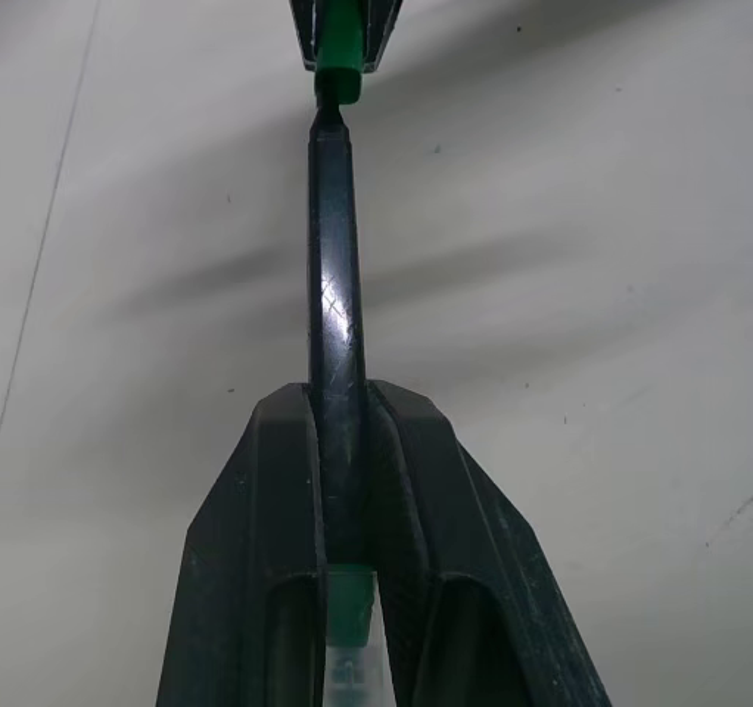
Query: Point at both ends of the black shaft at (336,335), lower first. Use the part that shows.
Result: (344,562) and (327,104)
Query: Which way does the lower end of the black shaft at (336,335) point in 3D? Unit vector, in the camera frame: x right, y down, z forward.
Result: (0.06, 0.90, -0.42)
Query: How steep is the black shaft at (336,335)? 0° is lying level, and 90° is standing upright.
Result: 5 deg
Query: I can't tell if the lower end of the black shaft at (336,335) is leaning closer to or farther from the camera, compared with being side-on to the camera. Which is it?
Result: closer to the camera
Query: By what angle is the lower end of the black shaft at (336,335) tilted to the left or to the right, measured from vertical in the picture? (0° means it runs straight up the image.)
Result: to the right by 2 deg
